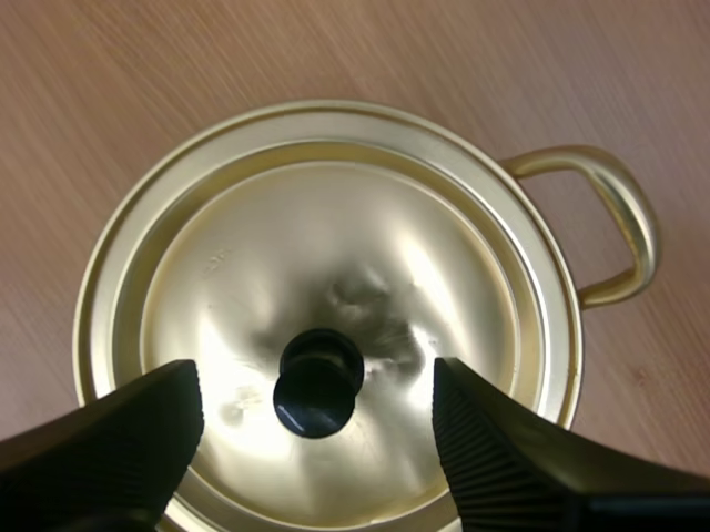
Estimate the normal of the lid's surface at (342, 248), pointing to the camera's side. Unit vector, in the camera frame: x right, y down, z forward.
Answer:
(-0.06, 0.08, -1.00)
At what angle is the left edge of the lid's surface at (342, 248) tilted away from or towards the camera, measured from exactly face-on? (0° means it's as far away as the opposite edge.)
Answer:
5 degrees away from the camera.
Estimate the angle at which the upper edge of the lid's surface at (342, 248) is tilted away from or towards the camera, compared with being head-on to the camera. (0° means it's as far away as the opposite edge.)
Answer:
2 degrees towards the camera.
